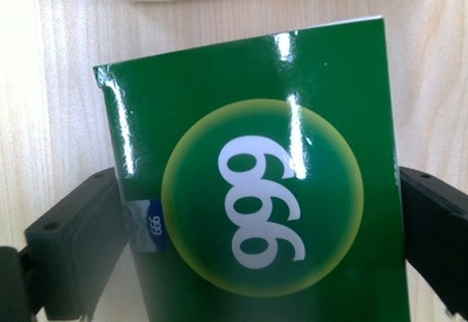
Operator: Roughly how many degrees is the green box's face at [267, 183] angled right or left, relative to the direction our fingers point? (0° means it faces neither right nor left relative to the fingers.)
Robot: 4 degrees left
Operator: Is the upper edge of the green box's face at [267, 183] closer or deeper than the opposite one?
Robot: closer
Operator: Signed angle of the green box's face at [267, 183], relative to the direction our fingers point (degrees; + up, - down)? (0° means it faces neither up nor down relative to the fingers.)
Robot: 9
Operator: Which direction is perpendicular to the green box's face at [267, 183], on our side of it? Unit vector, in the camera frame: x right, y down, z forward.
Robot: x=-0.06, y=0.16, z=-0.99
